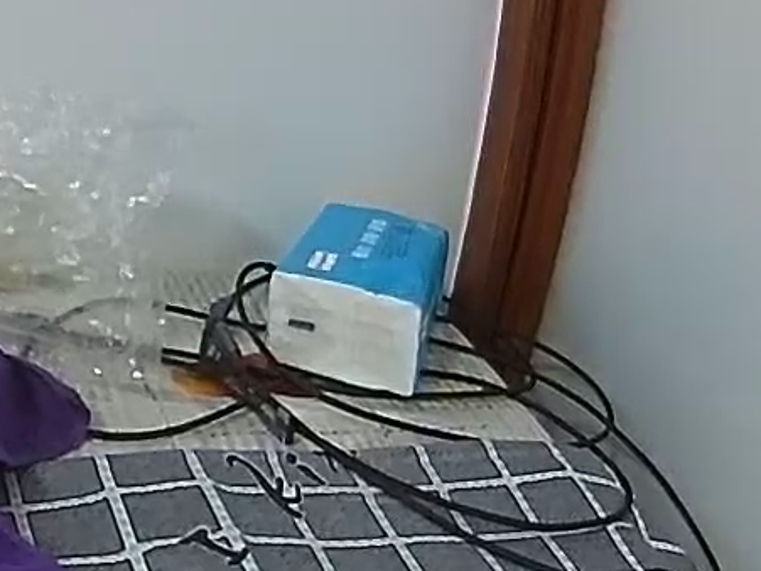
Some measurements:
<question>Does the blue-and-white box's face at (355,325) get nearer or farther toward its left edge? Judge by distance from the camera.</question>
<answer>Farther.</answer>
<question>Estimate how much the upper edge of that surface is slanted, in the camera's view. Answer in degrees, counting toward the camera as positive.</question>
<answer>18</answer>
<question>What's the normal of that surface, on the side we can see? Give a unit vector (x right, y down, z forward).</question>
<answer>[-0.16, 0.28, -0.95]</answer>
